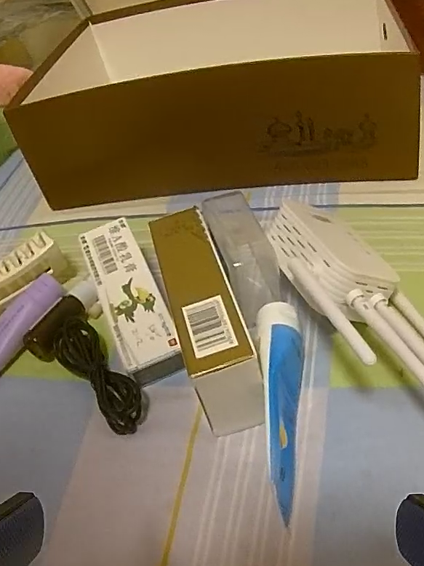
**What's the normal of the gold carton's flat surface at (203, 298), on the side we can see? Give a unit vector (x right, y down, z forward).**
(-0.23, -0.71, -0.66)

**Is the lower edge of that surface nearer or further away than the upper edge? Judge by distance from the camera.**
nearer

